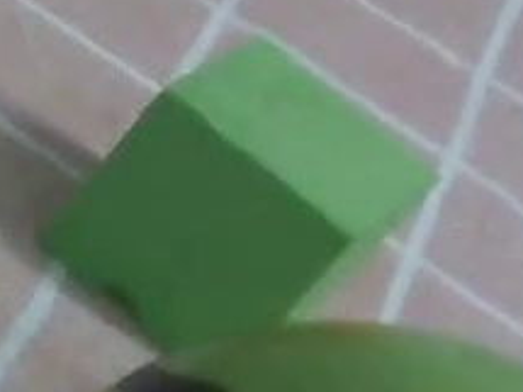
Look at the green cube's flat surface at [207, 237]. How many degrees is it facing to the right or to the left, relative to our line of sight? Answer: 23 degrees to the left
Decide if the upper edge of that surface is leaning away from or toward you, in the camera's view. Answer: toward me
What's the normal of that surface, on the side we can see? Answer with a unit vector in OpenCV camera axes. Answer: (-0.36, 0.28, -0.89)
